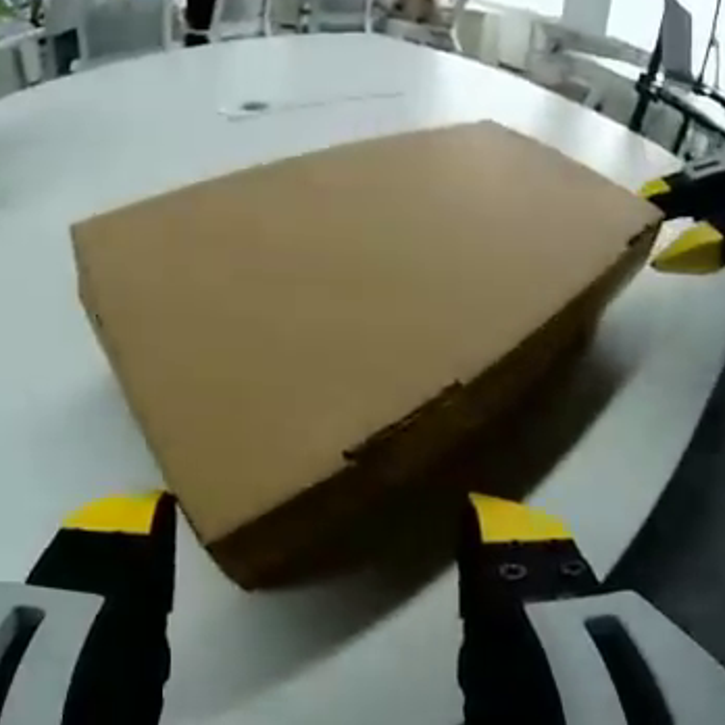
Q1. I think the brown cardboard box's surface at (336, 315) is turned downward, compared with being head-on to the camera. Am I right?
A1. No.

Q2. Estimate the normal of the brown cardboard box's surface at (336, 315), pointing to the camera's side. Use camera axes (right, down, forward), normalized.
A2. (0.09, -0.62, -0.78)

